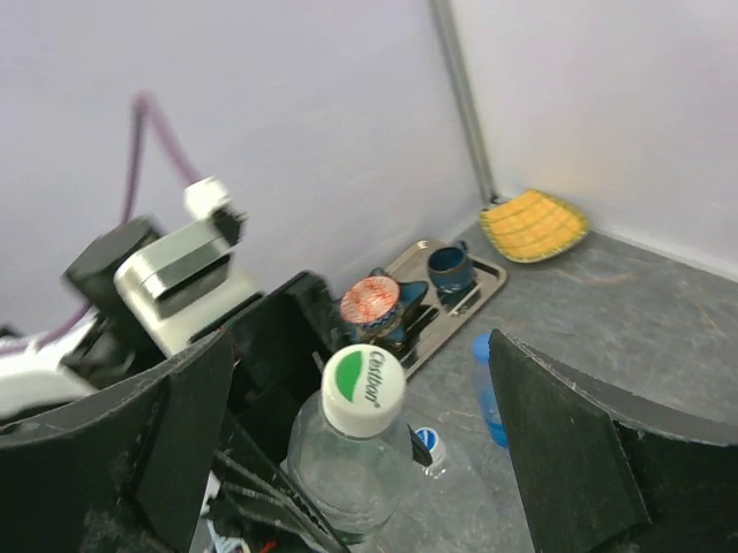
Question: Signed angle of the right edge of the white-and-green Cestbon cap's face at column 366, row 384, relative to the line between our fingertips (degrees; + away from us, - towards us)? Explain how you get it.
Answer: Normal (right, down, forward): [0.08, -0.54, -0.84]
Line between the fingertips: [1.00, -0.01, 0.01]
Result: 4

